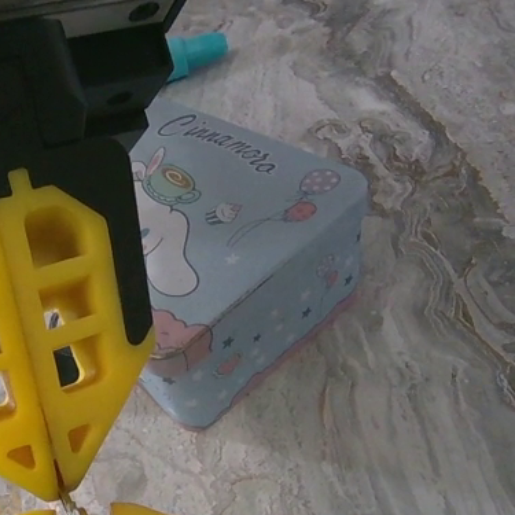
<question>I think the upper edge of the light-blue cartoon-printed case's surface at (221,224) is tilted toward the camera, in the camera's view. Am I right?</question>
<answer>nope</answer>
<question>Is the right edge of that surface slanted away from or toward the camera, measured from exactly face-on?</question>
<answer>toward the camera</answer>
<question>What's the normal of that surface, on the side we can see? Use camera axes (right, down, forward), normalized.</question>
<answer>[-0.13, -0.66, -0.74]</answer>
